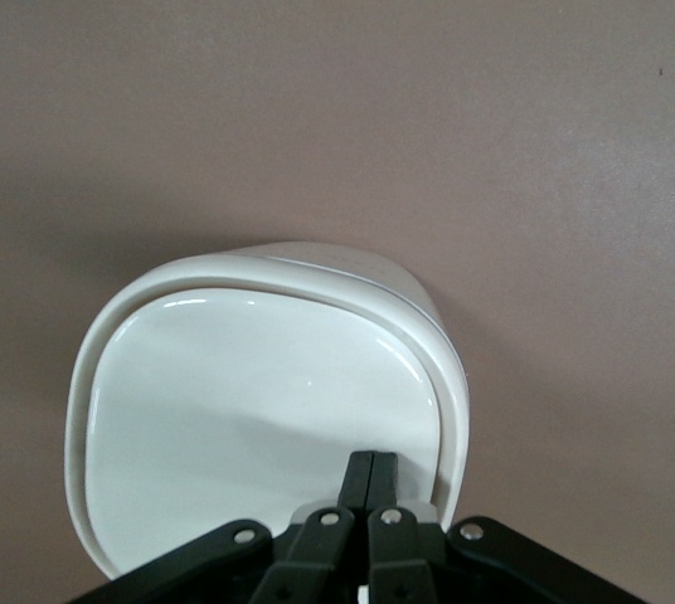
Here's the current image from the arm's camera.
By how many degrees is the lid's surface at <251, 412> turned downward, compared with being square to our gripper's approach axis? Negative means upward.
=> 10
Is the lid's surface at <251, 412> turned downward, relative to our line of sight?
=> yes
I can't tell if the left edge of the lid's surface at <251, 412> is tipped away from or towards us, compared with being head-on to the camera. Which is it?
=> away
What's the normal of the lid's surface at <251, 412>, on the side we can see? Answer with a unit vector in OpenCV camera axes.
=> x=-0.13, y=0.29, z=-0.95
